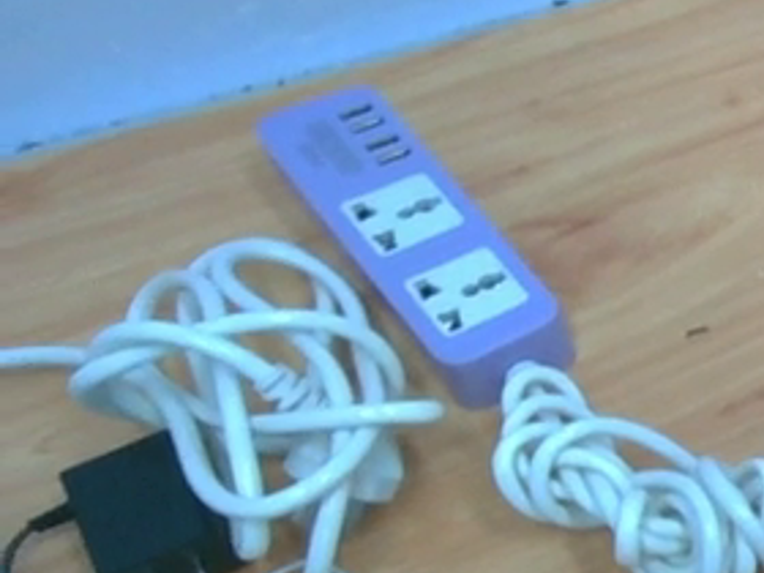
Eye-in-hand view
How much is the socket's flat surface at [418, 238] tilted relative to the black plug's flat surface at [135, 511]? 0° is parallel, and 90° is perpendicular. 2°
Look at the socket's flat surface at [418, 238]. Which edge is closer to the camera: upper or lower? the lower edge
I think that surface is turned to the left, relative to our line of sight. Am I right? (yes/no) yes
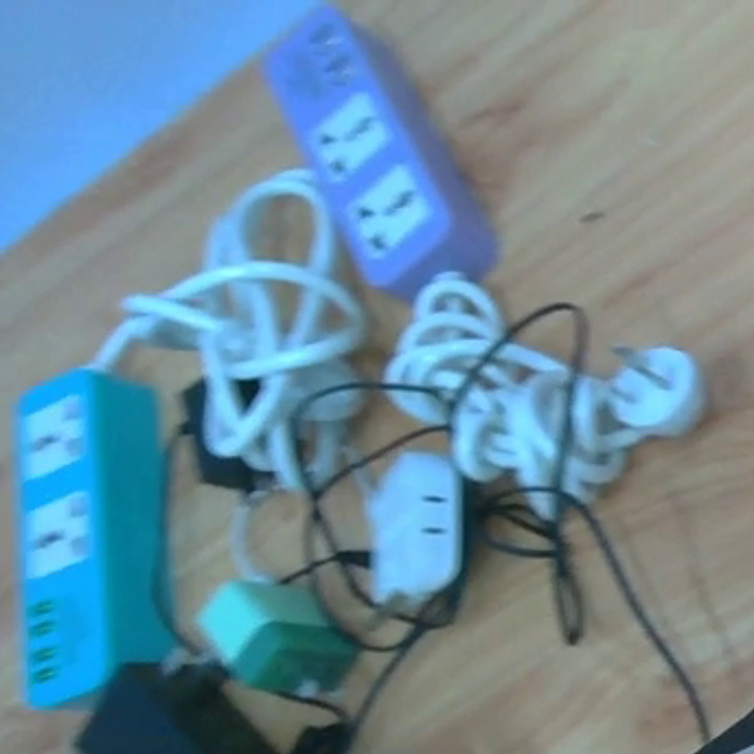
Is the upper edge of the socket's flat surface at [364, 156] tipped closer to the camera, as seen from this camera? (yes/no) no
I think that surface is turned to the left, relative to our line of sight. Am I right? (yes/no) yes
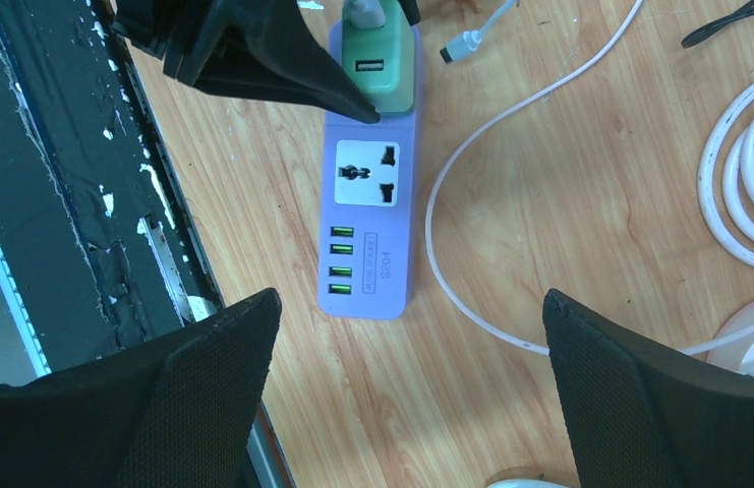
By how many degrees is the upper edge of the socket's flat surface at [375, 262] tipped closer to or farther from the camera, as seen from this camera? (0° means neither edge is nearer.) 11° closer to the camera
